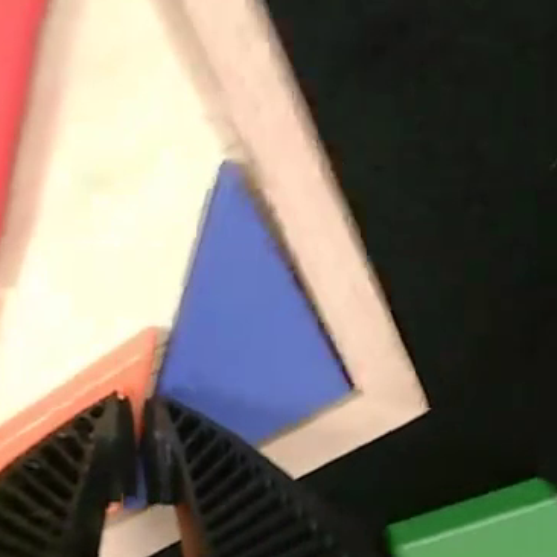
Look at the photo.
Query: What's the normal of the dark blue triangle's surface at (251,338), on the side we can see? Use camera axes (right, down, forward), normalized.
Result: x=0.22, y=0.28, z=-0.94
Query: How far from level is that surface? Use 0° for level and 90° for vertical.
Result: 2°
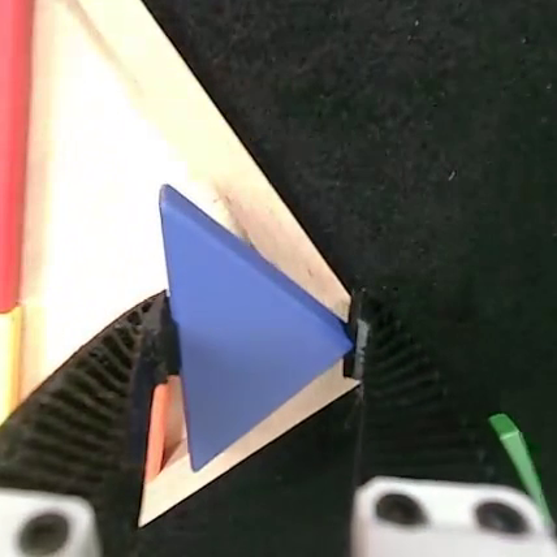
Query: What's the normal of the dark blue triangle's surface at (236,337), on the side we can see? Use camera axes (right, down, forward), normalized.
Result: x=0.05, y=0.35, z=-0.94
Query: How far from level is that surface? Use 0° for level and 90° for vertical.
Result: 6°
